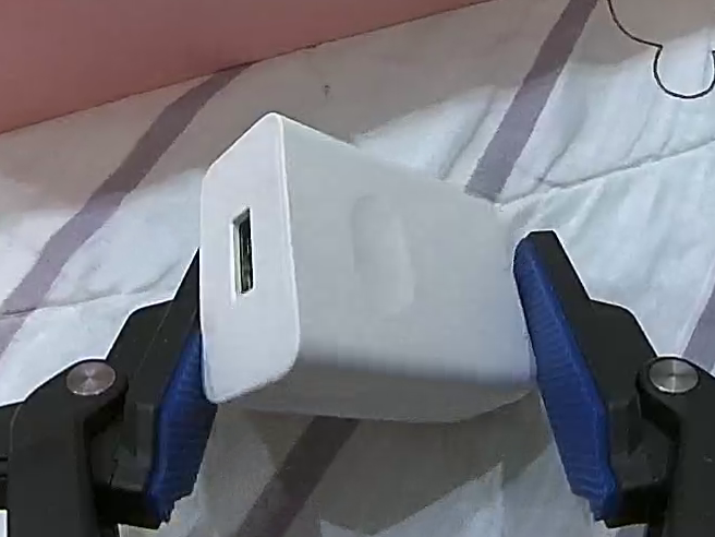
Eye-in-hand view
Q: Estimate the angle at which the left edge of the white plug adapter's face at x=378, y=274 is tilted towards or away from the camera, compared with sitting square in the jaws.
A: 38 deg towards
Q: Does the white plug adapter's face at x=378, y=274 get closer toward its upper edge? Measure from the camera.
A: no
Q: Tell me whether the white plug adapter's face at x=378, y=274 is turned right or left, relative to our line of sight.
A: right
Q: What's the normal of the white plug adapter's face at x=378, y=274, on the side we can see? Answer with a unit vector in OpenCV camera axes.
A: [0.61, -0.39, -0.69]
